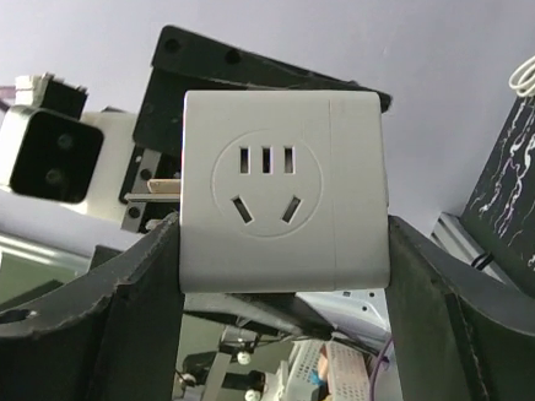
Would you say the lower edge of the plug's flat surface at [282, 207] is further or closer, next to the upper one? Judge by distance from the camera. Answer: closer
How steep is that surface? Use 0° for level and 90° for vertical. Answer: 82°
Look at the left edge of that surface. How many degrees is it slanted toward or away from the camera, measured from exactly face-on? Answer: toward the camera by 2°
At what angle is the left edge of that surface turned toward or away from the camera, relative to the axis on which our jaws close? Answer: toward the camera by 3°
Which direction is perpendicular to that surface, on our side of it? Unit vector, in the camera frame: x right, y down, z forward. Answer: [0.00, -0.17, -0.99]
